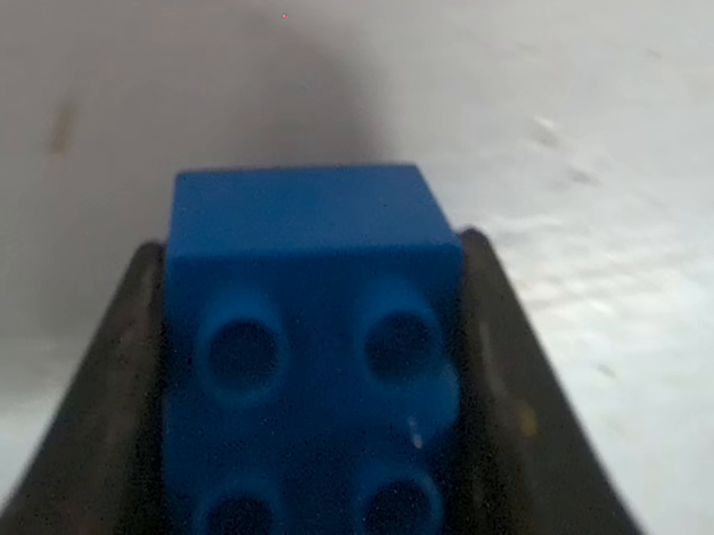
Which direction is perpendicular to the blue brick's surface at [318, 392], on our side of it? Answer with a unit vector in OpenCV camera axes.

(0.13, 0.28, -0.95)

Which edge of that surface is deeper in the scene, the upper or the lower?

lower

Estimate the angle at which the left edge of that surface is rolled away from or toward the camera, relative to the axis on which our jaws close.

toward by 3 degrees

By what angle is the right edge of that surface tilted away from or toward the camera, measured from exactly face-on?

away by 5 degrees

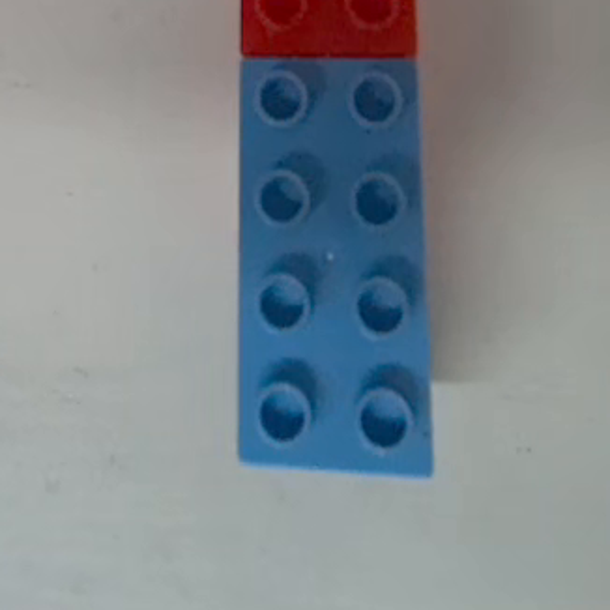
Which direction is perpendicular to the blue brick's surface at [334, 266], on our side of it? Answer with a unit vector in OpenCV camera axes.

(-0.03, -0.03, -1.00)

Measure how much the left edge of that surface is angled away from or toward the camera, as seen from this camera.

0 degrees

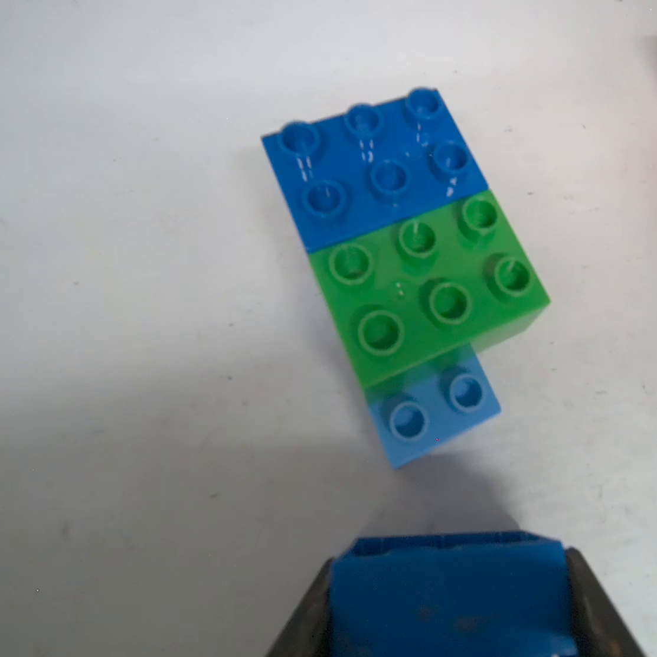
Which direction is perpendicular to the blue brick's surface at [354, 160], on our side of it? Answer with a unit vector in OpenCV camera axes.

(-0.14, -0.32, -0.94)

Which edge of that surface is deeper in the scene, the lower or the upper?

upper

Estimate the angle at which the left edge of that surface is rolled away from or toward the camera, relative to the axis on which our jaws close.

toward by 7 degrees

